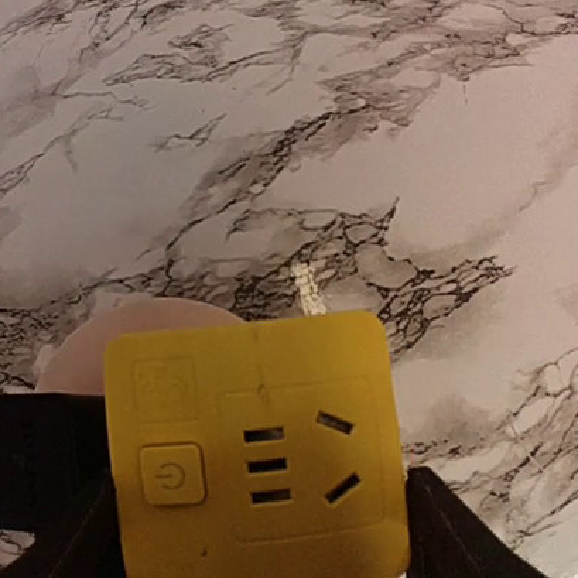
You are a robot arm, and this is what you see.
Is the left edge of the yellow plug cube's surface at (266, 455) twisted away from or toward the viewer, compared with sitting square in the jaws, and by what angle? toward by 1 degree
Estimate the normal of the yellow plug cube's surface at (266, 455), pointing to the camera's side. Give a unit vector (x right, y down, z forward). x=0.06, y=-0.28, z=-0.96
